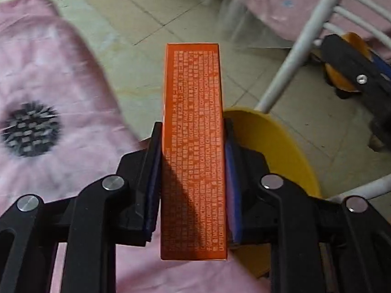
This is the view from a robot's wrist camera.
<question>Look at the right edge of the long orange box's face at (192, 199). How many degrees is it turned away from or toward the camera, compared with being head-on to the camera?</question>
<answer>away by 4°</answer>
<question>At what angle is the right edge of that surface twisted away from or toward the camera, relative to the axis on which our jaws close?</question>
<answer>away by 3°</answer>
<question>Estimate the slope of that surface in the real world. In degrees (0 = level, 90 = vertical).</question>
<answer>10°</answer>
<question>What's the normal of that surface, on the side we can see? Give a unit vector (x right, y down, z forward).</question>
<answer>x=0.08, y=-0.24, z=-0.97</answer>
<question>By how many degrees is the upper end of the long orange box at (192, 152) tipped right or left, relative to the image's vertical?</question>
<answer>0°</answer>
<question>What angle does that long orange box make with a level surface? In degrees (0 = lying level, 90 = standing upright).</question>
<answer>4°</answer>
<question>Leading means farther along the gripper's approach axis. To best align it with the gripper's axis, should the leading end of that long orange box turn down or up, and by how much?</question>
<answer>turn it down by 41°</answer>
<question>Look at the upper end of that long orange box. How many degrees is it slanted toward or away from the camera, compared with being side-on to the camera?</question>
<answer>away by 18°</answer>
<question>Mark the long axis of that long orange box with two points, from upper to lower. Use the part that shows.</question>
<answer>(192, 43) and (191, 260)</answer>
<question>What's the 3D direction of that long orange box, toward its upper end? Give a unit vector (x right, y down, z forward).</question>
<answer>x=0.00, y=-0.96, z=0.28</answer>
